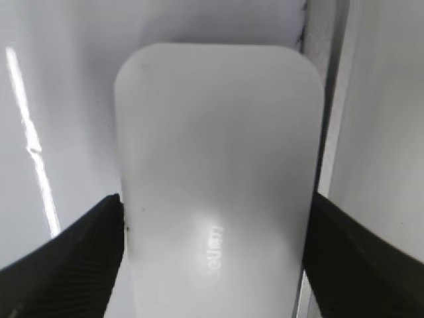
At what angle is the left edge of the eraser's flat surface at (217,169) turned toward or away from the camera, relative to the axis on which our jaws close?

Away by 2 deg

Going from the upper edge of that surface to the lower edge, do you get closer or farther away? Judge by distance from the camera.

Farther away

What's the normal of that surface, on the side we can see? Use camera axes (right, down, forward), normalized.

(-0.01, 0.35, -0.93)

